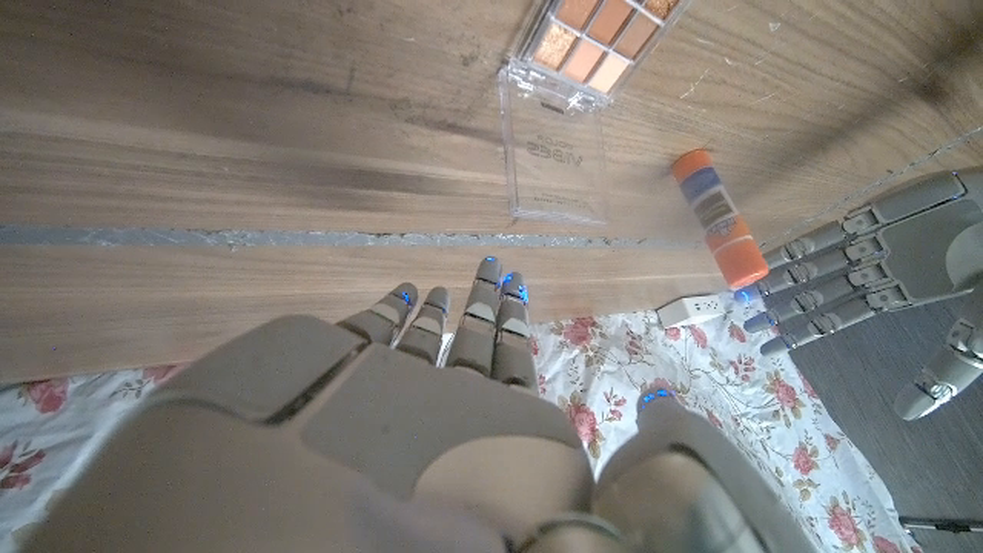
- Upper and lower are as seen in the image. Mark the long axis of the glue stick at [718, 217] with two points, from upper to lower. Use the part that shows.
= [685, 154] and [752, 283]
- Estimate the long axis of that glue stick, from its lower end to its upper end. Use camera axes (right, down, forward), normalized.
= x=-0.25, y=-0.89, z=0.37
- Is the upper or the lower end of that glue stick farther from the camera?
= The upper end.
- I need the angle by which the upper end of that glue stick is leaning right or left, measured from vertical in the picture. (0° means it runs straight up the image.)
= Left by 27 degrees.
